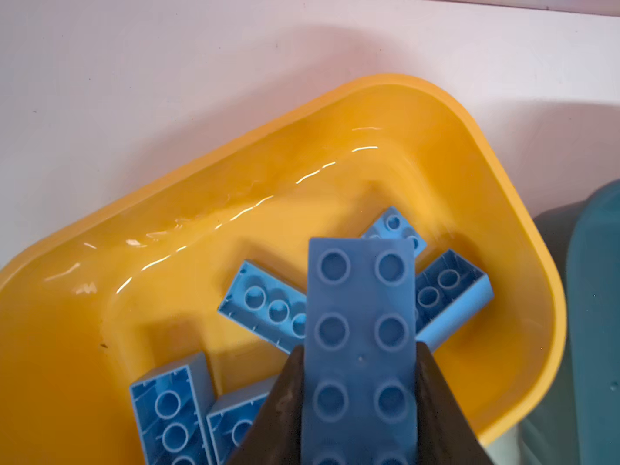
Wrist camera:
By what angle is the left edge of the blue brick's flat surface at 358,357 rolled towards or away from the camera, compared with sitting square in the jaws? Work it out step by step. Normal (right, down, forward): [-0.15, -0.06, -0.99]
Line between the fingertips: [0.99, 0.00, -0.13]
Result: 1° away from the camera
